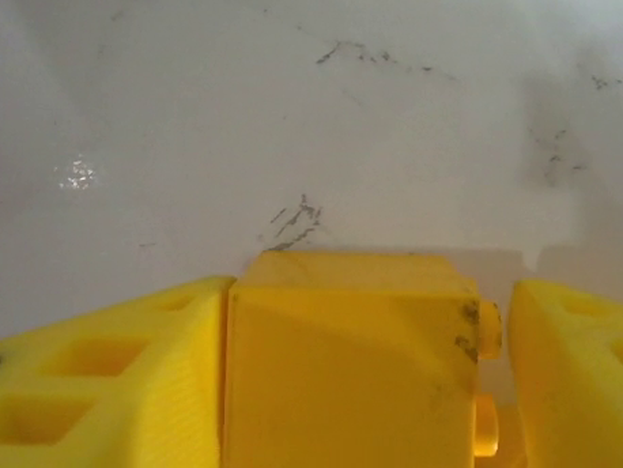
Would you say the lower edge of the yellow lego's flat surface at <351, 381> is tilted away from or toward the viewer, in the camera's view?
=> away
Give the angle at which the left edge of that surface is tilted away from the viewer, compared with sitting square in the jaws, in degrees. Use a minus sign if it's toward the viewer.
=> -4
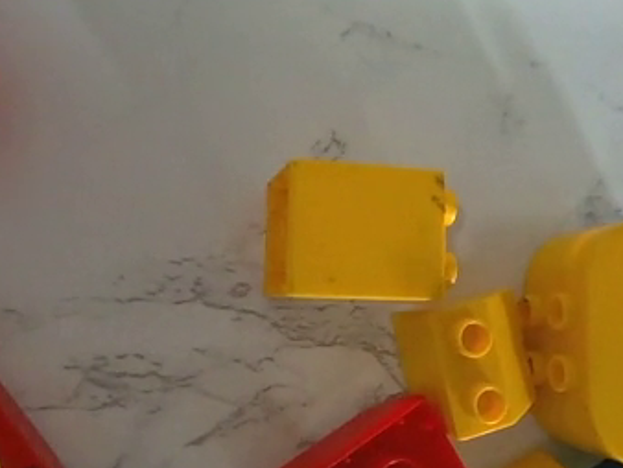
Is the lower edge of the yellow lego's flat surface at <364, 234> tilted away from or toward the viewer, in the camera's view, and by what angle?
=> 5 deg toward
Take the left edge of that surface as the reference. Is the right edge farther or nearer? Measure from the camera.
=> farther
